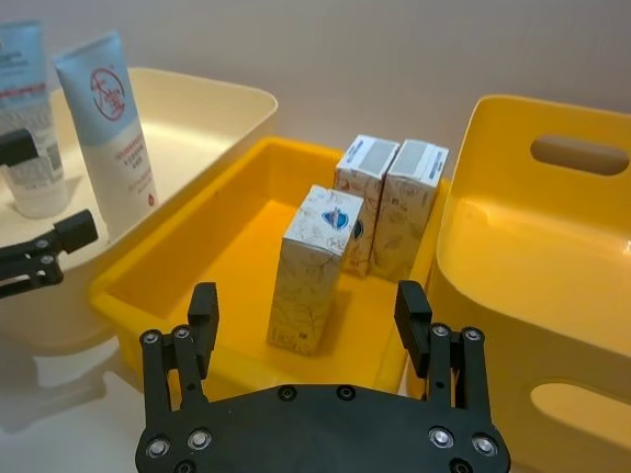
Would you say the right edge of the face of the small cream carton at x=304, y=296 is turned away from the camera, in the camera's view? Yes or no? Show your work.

Normal (right, down, forward): [-0.28, 0.60, -0.75]
Result: No.

